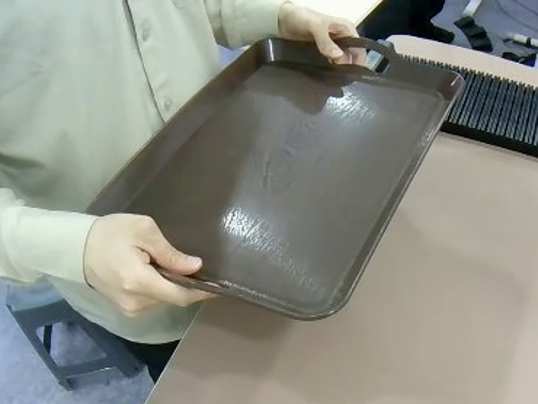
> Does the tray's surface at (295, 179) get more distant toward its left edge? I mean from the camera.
yes
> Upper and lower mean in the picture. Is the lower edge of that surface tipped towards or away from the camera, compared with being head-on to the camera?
towards
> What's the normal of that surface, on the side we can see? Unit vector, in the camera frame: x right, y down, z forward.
x=-0.18, y=-0.69, z=-0.71
